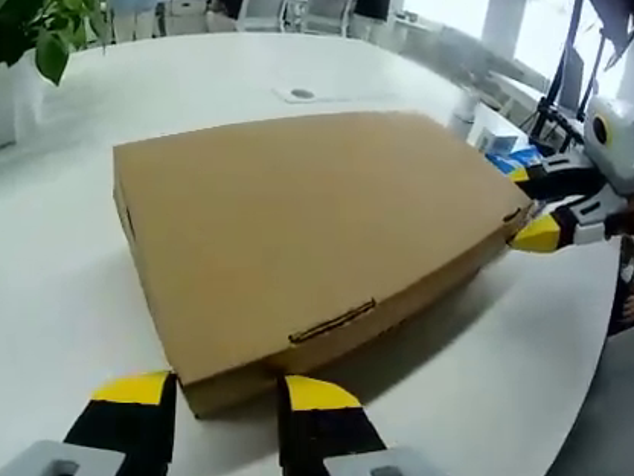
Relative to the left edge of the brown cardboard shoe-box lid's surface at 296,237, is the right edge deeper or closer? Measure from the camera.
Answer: deeper
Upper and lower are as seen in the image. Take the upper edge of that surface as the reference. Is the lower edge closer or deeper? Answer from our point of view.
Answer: closer
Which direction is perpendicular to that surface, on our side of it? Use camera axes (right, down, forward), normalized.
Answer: (0.23, -0.67, -0.71)
